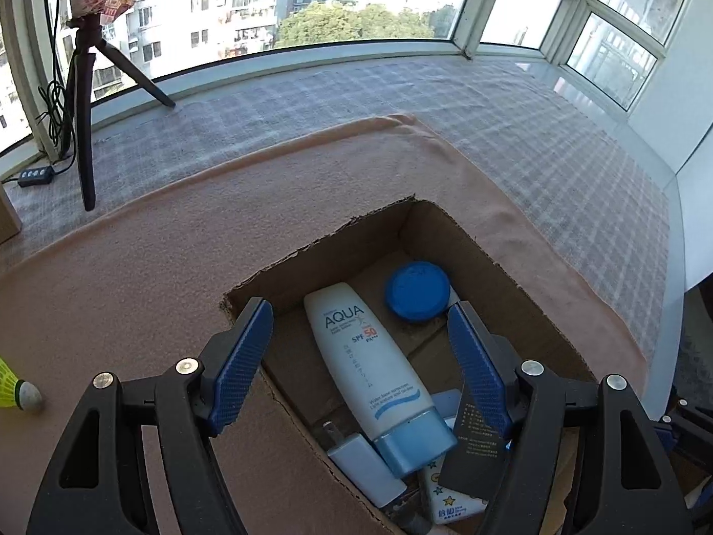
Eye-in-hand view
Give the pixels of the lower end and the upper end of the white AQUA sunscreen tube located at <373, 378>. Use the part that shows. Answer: <427, 465> and <323, 286>
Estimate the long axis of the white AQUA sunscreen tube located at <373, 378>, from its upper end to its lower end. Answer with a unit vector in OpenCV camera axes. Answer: x=0.44, y=0.70, z=-0.56
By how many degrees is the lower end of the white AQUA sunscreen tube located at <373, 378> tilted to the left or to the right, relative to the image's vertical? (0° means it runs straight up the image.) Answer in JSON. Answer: {"direction": "right", "degrees": 30}
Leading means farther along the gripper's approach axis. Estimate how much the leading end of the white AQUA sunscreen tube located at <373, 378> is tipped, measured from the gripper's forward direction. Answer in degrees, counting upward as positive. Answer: 27
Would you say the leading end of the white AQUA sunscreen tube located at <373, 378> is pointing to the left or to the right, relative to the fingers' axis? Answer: Left
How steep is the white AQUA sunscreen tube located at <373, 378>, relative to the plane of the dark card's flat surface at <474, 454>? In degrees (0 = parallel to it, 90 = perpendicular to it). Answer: 7 deg
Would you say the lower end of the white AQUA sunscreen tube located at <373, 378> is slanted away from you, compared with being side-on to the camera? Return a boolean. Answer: False
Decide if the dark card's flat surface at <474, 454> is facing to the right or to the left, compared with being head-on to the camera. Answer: Right
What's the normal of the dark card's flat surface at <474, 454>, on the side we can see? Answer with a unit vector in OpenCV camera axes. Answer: x=0.15, y=-0.57, z=-0.81
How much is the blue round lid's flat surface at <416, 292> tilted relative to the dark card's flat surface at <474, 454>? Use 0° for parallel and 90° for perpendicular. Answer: 10 deg
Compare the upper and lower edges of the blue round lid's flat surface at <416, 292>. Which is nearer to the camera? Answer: The lower edge
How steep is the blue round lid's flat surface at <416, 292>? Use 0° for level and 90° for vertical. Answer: 8 deg
